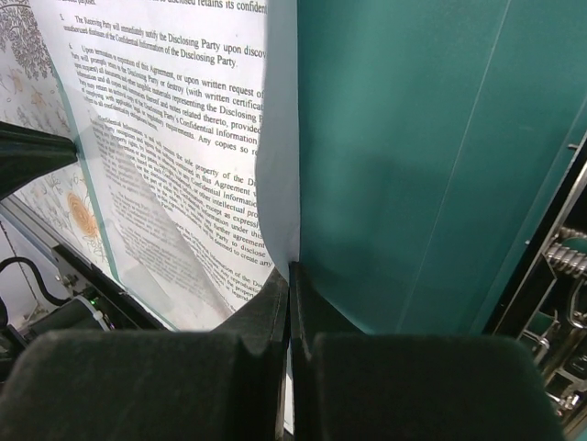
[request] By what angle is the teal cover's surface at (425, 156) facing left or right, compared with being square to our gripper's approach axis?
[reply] left by 39 deg
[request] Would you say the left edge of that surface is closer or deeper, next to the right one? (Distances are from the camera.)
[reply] deeper
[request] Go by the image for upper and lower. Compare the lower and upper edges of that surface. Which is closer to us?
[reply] upper
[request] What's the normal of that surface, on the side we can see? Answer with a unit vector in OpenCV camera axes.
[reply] [-0.61, 0.40, -0.69]
